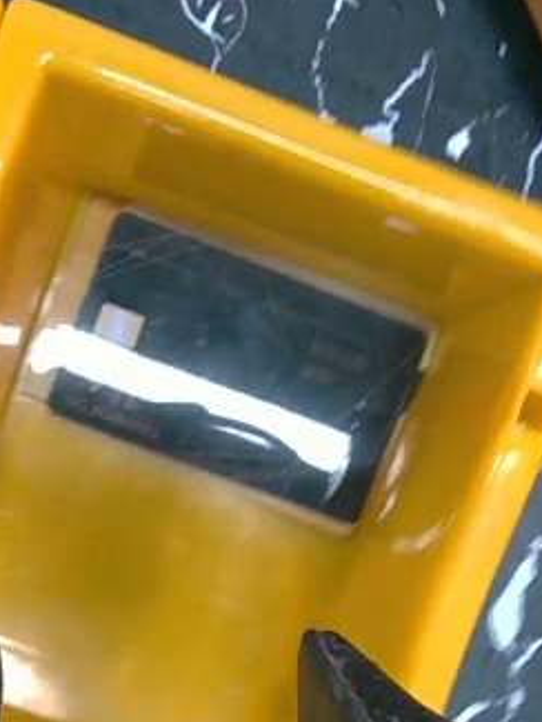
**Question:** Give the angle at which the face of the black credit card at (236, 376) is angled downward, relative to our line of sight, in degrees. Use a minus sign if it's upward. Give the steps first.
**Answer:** Normal (right, down, forward): x=0.11, y=-0.06, z=-0.99
Result: -2

